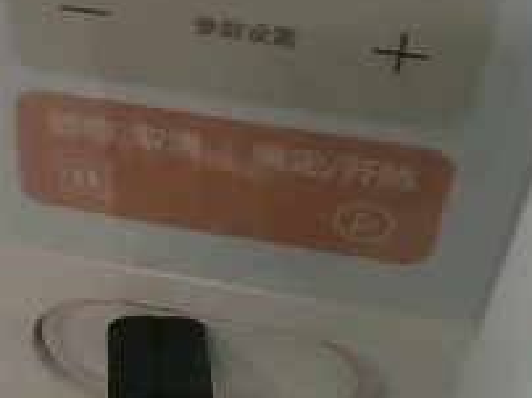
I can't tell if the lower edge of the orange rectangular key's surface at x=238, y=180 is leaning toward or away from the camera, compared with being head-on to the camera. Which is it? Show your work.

Normal (right, down, forward): (-0.10, 0.73, -0.67)
Result: Away

